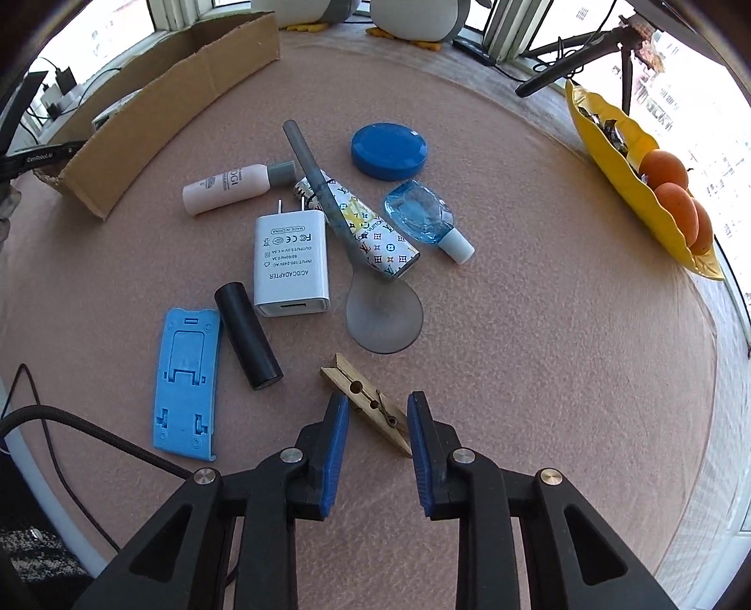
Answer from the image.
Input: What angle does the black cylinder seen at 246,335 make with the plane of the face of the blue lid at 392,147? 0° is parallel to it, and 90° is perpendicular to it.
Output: 2°.
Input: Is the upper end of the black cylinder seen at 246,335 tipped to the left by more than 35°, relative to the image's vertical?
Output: Nope.
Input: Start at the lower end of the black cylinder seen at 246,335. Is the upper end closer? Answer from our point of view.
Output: Nope.
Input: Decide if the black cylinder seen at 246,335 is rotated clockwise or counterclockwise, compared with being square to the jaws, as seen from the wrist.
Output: CCW.
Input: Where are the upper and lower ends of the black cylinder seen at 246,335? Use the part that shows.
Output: 226,283 and 268,386
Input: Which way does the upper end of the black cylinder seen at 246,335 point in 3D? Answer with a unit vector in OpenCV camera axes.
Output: [-0.46, -0.87, 0.17]
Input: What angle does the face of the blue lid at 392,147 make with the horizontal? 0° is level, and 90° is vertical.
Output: 2°.
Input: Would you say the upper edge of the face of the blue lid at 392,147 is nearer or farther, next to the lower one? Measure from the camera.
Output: Farther.
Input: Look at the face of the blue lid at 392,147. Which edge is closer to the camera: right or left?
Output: Left.
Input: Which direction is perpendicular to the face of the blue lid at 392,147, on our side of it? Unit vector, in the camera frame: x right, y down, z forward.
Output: [0.08, -0.27, -0.96]
